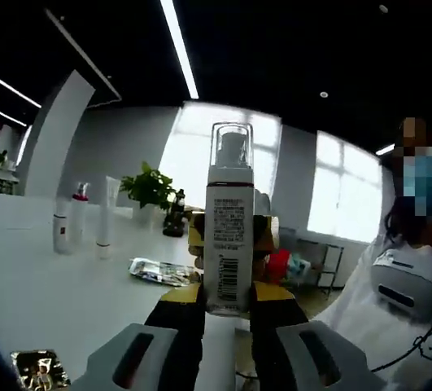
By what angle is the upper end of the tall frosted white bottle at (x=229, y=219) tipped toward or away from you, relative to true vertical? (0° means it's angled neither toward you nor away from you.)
4° away from me

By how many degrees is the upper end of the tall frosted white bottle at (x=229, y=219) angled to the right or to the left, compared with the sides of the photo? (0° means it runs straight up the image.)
2° to the right

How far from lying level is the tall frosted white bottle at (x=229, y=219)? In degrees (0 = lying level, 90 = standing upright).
79°

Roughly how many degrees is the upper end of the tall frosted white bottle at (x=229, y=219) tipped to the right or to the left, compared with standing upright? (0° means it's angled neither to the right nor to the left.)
10° to the left

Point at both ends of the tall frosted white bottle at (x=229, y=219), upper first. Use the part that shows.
(x=232, y=122) and (x=226, y=315)

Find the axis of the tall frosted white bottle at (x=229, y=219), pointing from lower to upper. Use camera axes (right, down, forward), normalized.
(0.04, -0.98, 0.17)

